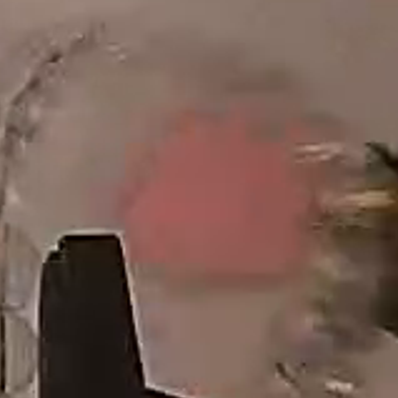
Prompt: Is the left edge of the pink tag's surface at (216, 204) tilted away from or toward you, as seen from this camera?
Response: Toward

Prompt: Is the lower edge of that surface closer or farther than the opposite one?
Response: Closer

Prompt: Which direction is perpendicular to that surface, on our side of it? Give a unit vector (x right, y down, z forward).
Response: x=0.23, y=-0.25, z=-0.94

